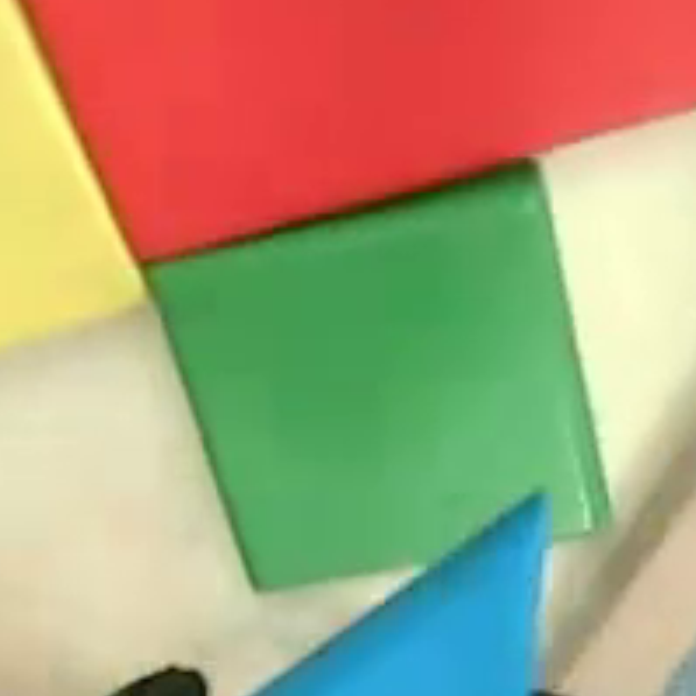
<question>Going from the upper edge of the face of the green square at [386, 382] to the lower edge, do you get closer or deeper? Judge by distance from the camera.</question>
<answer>deeper</answer>
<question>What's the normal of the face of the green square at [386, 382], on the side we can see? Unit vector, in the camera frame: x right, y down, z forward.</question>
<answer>x=-0.09, y=0.43, z=-0.90</answer>
